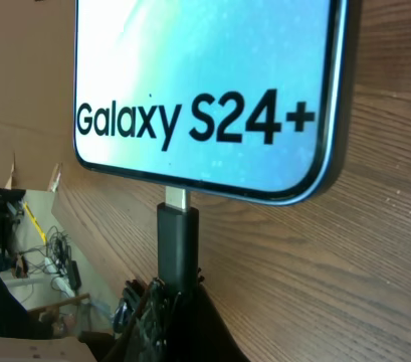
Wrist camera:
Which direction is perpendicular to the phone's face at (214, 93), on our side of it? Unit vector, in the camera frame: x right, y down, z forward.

x=-0.59, y=0.01, z=-0.81

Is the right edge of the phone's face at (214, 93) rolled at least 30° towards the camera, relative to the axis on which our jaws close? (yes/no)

Yes.

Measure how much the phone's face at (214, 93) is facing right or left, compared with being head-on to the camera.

Left by 35°.

